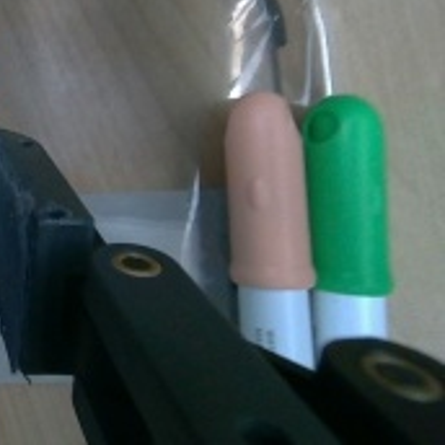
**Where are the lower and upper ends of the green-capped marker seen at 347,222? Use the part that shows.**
351,356 and 343,96

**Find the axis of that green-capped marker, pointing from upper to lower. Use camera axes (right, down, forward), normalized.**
x=-0.03, y=1.00, z=0.05

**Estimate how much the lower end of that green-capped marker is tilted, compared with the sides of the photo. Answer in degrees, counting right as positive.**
2

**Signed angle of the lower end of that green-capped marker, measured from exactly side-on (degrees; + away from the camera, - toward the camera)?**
2

